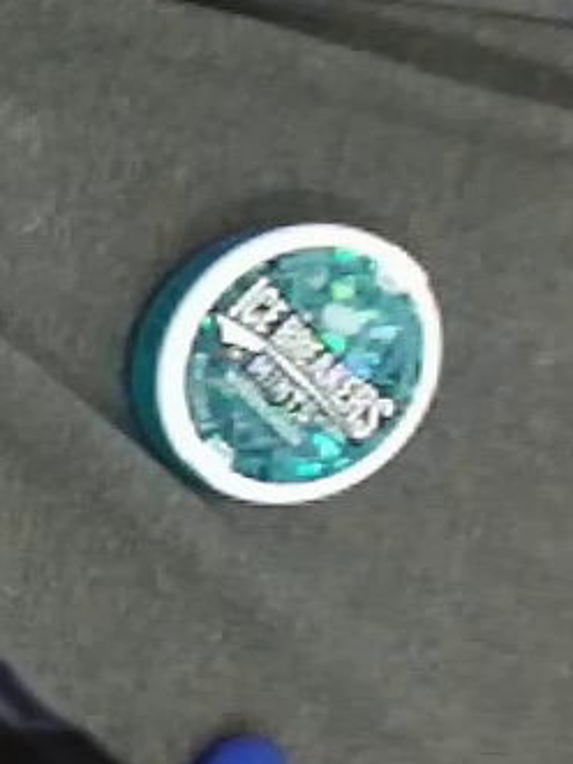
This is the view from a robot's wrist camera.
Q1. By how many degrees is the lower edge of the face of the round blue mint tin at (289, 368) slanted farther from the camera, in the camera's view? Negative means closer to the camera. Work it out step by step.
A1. Normal (right, down, forward): [0.51, 0.12, -0.85]
Result: 8

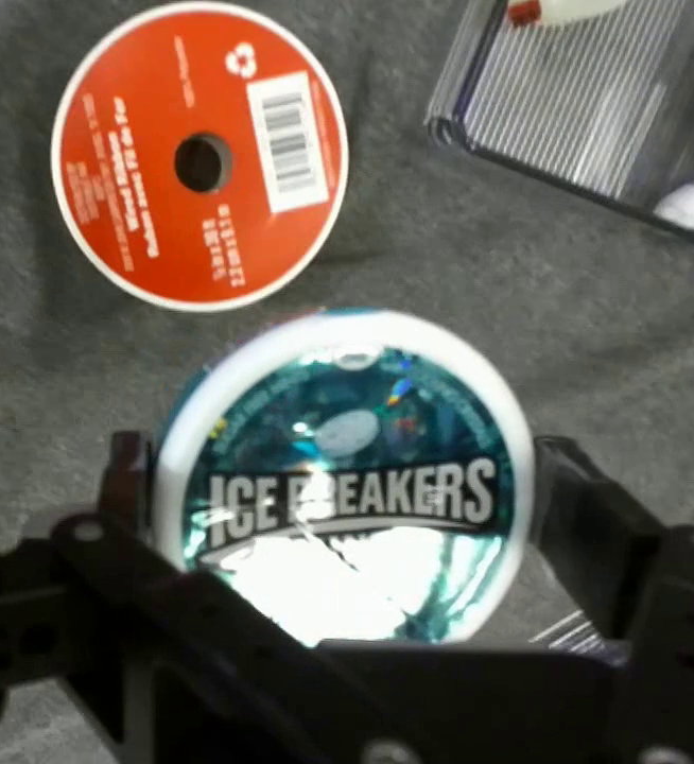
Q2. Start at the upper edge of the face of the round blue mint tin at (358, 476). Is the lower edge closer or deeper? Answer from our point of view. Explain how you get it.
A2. Normal (right, down, forward): [0.29, 0.13, -0.95]
Result: Deeper.

